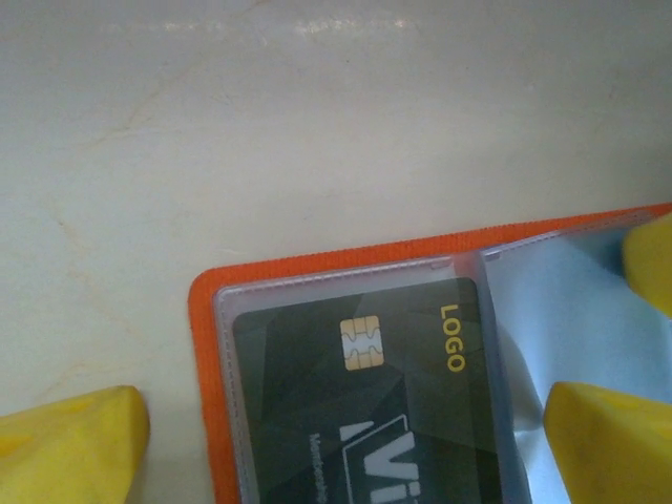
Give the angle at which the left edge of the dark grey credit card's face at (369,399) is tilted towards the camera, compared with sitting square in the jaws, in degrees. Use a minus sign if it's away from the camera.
6
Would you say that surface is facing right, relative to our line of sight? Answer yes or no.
Yes.
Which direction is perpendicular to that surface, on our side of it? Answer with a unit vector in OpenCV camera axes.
x=0.08, y=-0.02, z=-1.00
